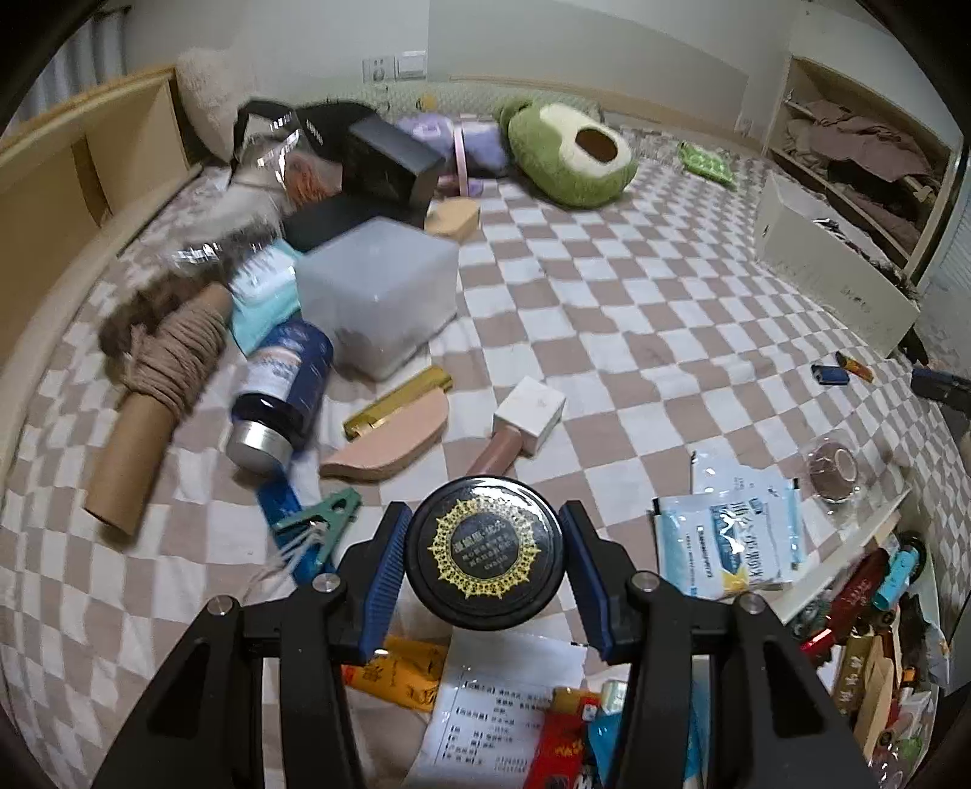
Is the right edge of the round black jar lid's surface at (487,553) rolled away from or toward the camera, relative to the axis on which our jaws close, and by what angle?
Toward the camera by 2°.
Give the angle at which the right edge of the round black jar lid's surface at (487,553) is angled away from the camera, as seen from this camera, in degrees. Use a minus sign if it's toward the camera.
-1
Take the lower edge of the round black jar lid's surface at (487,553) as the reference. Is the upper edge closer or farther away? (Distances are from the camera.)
Farther away.
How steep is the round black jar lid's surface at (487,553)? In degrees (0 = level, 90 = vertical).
3°.
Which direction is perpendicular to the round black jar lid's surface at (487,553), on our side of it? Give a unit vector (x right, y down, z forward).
[-0.02, -0.60, -0.80]
